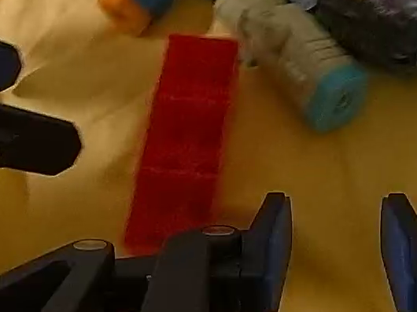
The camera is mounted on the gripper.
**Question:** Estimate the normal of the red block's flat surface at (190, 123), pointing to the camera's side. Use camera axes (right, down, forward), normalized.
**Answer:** (-0.18, -0.43, -0.88)

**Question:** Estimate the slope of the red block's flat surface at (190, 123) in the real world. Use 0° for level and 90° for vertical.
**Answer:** 3 degrees

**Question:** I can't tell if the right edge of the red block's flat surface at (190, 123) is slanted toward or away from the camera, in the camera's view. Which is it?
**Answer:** toward the camera

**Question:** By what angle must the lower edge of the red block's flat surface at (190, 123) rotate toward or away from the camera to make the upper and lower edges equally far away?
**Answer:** turn it away from the camera by 30 degrees

